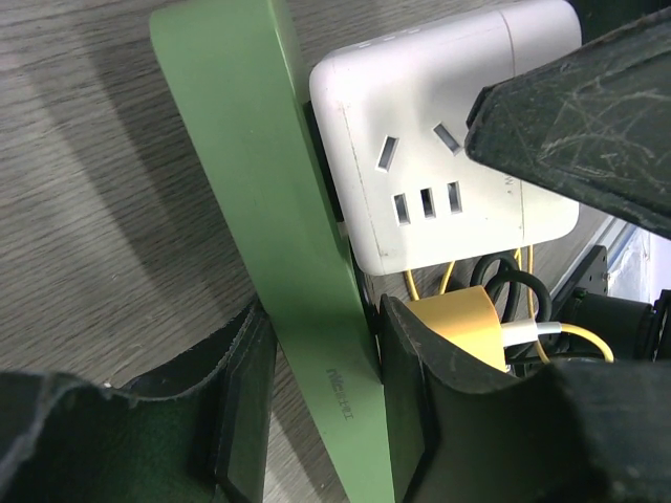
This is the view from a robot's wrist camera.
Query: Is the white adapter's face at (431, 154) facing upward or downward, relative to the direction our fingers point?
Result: Up
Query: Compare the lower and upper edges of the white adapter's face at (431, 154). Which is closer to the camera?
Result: Upper
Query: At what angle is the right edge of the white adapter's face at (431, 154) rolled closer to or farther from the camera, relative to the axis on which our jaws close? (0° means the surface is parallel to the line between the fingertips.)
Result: 4° closer
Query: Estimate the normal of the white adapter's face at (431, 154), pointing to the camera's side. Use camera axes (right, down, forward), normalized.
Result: x=-0.07, y=0.45, z=-0.89
